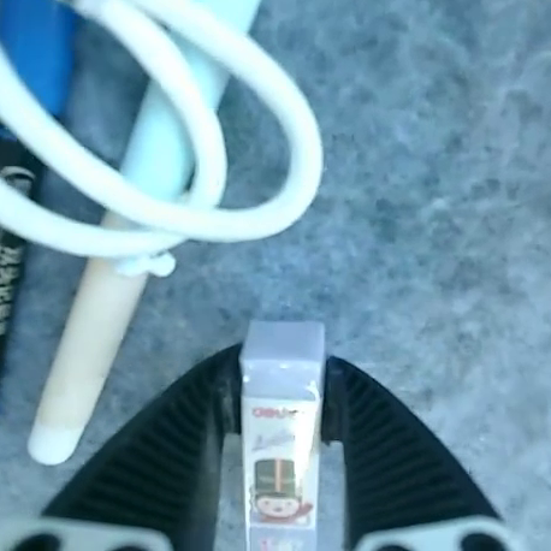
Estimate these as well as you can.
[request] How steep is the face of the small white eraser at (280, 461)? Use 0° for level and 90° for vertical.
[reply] 3 degrees
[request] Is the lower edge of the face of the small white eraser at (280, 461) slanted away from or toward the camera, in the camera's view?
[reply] away
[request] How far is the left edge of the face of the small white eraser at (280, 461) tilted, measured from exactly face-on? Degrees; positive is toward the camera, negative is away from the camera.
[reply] -5
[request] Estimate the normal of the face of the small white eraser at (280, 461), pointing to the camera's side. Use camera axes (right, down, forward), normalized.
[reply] x=-0.07, y=0.44, z=-0.90
